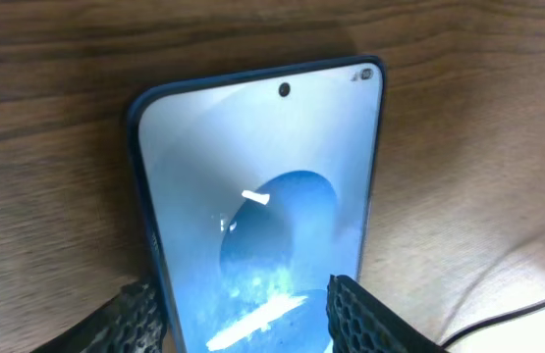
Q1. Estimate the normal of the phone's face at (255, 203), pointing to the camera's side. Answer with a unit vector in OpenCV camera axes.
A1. [0.50, 0.35, -0.79]

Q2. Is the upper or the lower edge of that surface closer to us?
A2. upper

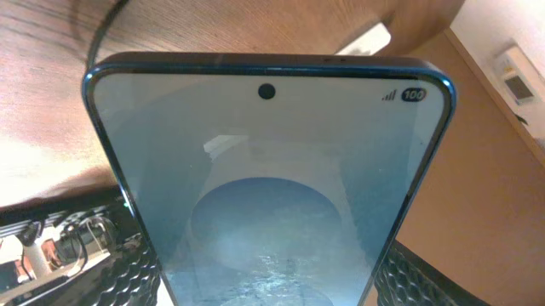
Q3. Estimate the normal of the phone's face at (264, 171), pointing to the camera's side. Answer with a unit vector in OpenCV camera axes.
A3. [-0.03, 0.56, -0.83]

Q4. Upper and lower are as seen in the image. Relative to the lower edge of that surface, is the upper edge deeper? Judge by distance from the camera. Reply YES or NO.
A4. NO

